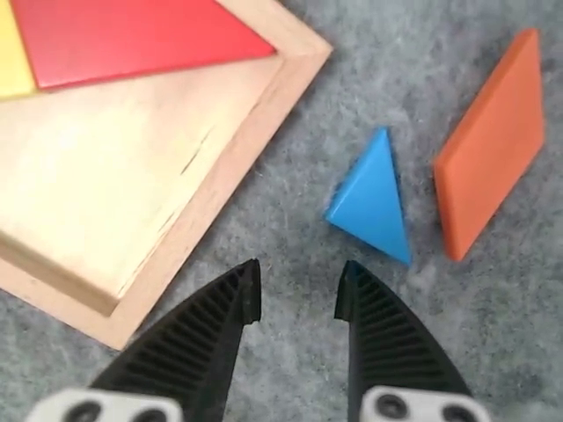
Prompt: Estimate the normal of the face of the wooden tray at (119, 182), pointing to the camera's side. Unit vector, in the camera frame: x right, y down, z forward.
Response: [0.04, 0.27, -0.96]

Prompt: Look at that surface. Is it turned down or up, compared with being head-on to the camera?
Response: Down

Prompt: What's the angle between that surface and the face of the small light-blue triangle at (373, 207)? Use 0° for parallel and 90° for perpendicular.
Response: 0°

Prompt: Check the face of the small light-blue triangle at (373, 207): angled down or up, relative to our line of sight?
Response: Down

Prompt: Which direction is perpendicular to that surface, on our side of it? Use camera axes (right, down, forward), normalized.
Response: [0.03, 0.27, -0.96]

